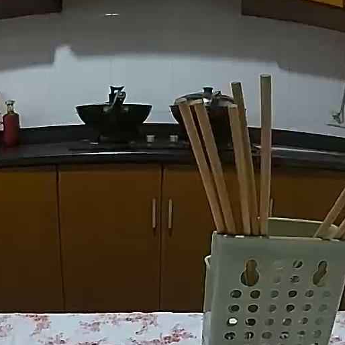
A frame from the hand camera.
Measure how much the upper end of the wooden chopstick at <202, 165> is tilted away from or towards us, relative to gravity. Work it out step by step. Ends: upper <181, 99>; lower <221, 232>
Axis, lower to upper (right, down, forward): x=-0.29, y=-0.83, z=-0.48
Up: x=0.03, y=-1.00, z=-0.09
Result: Towards by 26°.
